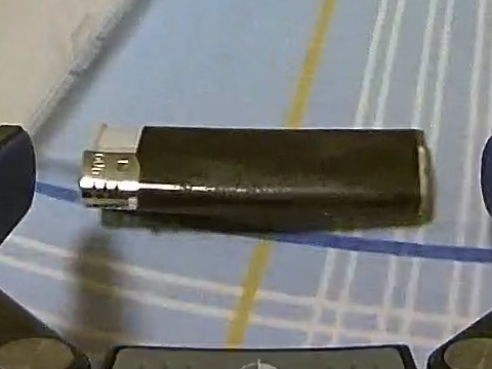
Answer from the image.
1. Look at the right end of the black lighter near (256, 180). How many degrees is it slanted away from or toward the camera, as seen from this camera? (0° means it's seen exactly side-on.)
7° toward the camera
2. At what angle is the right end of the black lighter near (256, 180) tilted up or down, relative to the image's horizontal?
2° down
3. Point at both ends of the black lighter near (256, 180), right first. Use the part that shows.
(434, 182) and (78, 171)
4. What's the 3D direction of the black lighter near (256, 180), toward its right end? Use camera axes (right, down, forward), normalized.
(0.99, 0.03, -0.12)
